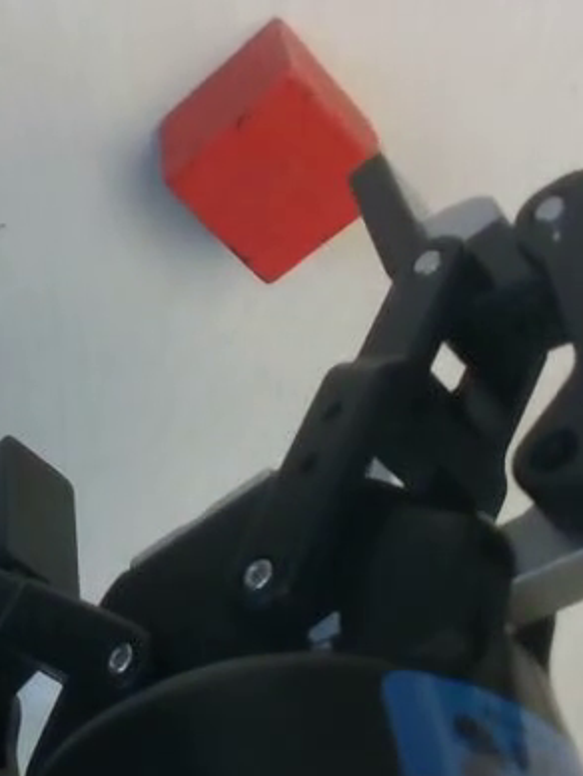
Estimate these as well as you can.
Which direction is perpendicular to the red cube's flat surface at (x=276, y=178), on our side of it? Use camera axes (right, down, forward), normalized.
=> x=0.06, y=0.57, z=-0.82
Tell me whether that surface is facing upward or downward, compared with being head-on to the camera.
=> downward
